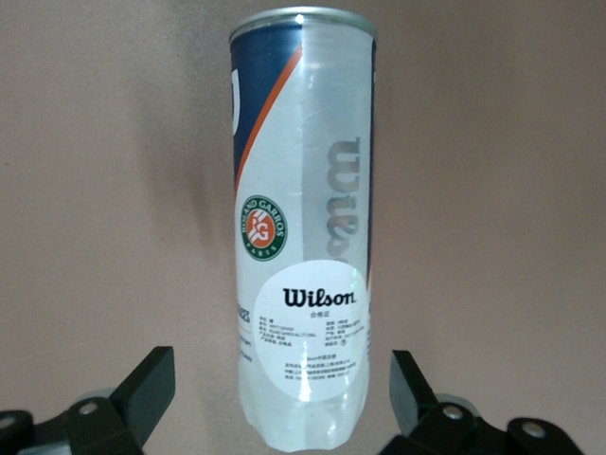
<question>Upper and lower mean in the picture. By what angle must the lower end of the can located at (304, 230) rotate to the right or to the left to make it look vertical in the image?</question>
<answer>0°</answer>
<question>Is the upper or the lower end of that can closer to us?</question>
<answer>The upper end</answer>
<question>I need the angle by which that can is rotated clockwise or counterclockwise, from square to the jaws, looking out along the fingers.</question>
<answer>Clockwise by 1°</answer>
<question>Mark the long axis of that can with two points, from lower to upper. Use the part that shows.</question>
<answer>(304, 452) and (303, 7)</answer>
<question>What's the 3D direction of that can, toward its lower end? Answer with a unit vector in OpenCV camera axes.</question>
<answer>x=0.00, y=0.99, z=0.13</answer>
